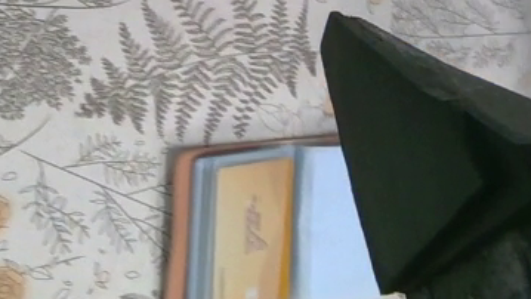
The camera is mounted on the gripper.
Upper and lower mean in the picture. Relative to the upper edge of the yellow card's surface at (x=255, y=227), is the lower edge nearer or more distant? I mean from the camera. more distant
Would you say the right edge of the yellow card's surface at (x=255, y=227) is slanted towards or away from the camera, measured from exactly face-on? away from the camera
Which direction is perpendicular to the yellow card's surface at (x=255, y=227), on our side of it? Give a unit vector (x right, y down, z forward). [0.60, 0.25, -0.76]
